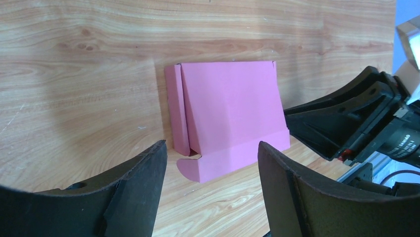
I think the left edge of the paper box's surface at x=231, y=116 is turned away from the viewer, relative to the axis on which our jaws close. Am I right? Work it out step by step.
Normal (right, down, forward): [0.52, -0.11, -0.85]
Line between the fingertips: [1.00, 0.01, -0.01]
Result: No
